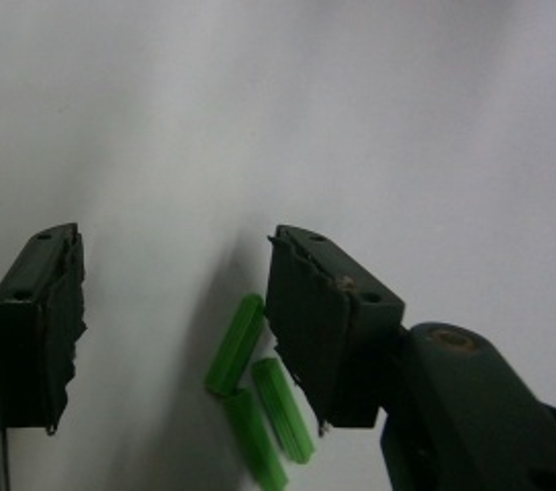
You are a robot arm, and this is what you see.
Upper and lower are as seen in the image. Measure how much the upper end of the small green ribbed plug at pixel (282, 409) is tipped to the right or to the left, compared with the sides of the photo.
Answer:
To the left by 23°
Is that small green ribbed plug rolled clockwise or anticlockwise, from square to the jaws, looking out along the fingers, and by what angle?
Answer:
Anticlockwise by 25°
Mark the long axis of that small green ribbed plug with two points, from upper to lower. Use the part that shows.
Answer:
(261, 360) and (304, 462)
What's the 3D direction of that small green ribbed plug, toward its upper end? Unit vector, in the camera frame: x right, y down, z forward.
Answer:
x=-0.40, y=-0.91, z=0.07
